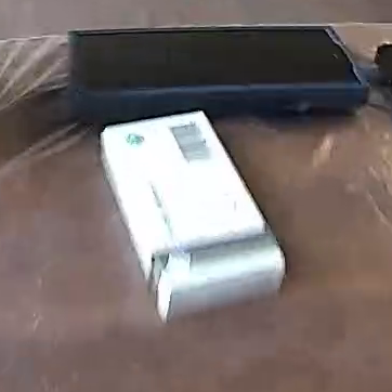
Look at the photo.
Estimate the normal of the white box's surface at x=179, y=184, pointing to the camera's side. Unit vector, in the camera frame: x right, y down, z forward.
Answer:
x=0.09, y=-0.70, z=-0.71
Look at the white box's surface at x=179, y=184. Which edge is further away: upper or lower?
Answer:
Upper
